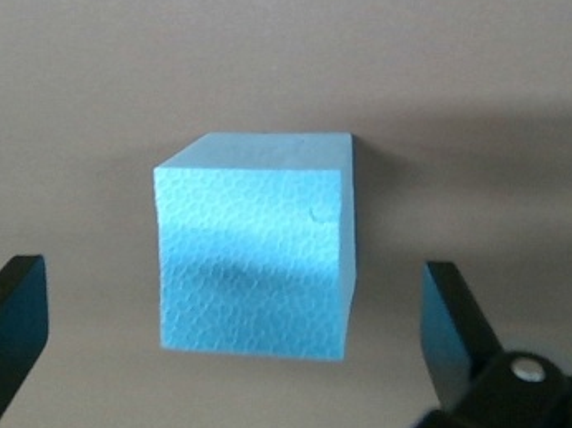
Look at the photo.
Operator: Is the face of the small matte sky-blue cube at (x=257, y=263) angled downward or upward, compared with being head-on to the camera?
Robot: downward
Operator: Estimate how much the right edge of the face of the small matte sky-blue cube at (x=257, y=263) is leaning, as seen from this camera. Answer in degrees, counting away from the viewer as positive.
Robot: -15
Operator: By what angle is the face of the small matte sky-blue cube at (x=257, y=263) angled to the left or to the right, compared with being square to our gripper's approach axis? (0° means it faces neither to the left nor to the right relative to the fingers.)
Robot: to the left by 13°
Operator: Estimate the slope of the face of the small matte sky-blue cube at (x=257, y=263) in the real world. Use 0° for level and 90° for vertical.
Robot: 5°
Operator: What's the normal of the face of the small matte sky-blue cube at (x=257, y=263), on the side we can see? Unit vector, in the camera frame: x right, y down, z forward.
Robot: [-0.20, 0.23, -0.95]
